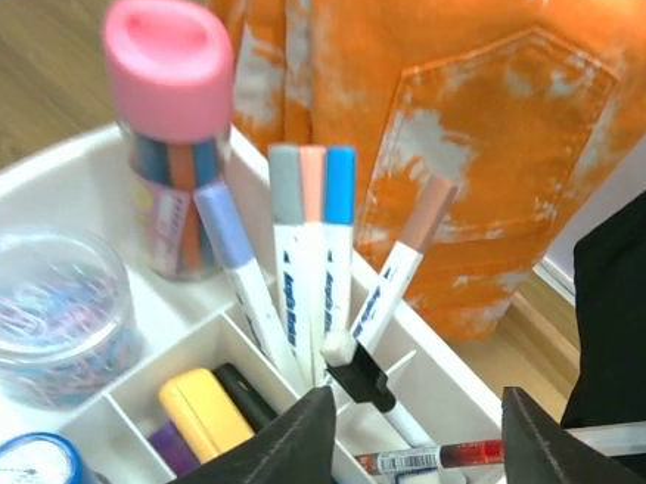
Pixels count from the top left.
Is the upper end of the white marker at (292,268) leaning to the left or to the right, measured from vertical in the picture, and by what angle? 5° to the left
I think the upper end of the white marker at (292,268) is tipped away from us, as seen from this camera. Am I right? no
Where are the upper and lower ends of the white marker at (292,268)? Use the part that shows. (280,145) and (303,386)
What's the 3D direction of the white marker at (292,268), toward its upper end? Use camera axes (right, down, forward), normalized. (-0.06, -0.99, -0.15)
